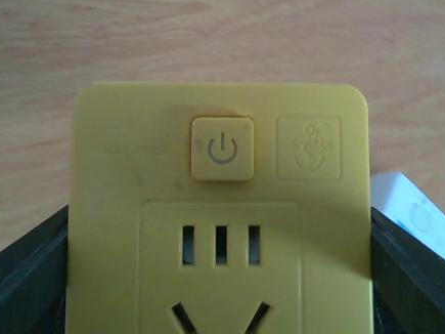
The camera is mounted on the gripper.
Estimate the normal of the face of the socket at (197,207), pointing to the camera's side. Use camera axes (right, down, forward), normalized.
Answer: [0.06, 0.03, -1.00]
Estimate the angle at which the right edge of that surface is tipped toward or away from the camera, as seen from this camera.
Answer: 0°
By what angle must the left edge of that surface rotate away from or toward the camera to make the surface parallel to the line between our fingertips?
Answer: turn it away from the camera by 3°
